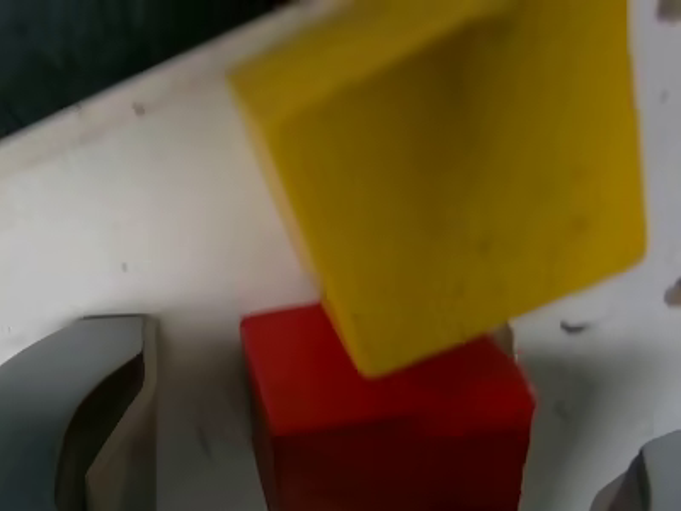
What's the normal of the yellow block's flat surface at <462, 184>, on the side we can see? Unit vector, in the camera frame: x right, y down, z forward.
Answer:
(0.26, 0.34, -0.90)
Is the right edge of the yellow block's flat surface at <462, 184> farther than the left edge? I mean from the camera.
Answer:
Yes.
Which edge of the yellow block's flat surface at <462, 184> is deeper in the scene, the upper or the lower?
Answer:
Lower.
